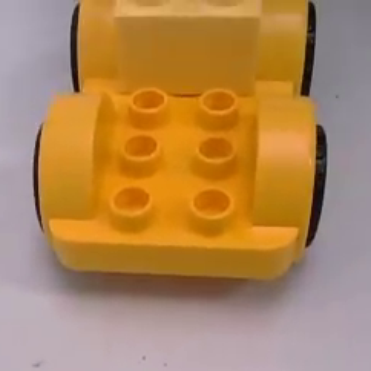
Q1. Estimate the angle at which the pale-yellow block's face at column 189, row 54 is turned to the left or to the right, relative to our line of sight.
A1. Left by 5°.

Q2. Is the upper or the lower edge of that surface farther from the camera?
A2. Lower.

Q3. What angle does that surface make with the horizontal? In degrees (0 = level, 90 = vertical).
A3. 81°.

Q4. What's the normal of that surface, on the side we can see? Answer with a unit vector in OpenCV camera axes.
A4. x=-0.09, y=0.54, z=-0.83

